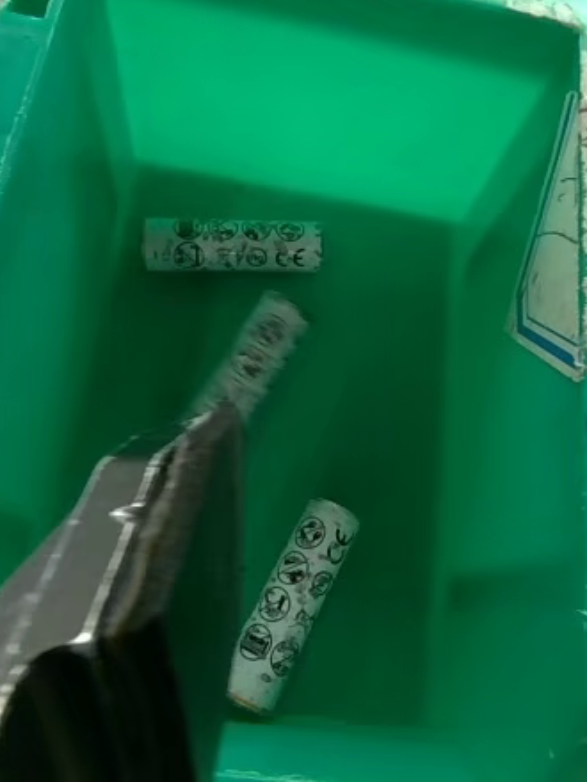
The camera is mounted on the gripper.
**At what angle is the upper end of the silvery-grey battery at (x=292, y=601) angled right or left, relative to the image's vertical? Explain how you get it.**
Ends: upper (x=336, y=504); lower (x=244, y=707)
Result: Right by 24 degrees

